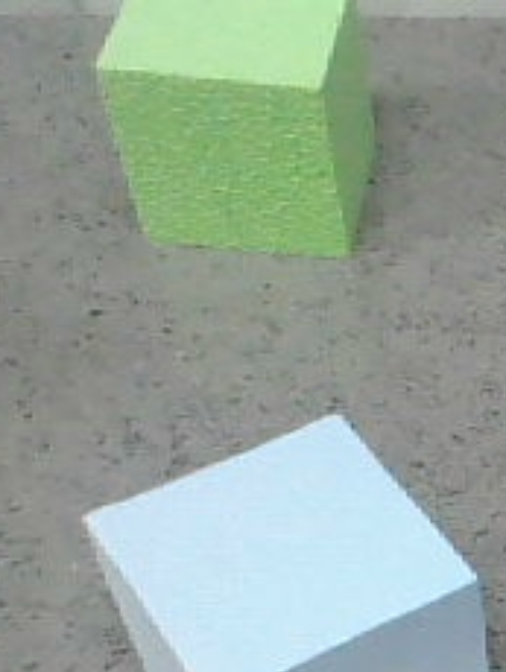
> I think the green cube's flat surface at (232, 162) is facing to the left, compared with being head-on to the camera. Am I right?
Yes.
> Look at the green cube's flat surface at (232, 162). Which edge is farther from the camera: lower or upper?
The lower edge.
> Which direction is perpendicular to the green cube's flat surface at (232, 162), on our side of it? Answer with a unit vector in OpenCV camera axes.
[-0.18, 0.68, -0.71]
